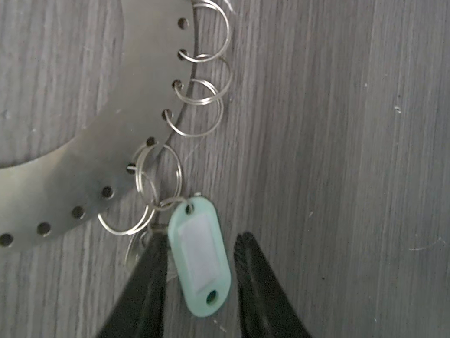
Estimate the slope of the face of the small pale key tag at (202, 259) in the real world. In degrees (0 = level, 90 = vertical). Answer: 4°.
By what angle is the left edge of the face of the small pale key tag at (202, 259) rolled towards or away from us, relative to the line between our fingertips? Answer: Towards by 22°.
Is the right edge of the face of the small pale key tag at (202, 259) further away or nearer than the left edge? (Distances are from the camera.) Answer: Further away.
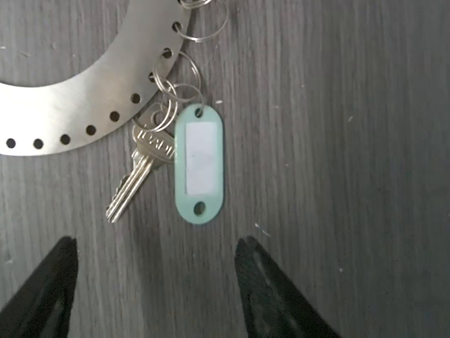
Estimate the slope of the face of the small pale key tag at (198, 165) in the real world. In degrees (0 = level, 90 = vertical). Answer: 1°.
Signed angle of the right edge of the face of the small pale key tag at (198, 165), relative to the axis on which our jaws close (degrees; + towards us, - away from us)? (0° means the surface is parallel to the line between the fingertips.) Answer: -4
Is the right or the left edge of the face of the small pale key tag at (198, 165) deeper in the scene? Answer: Right.
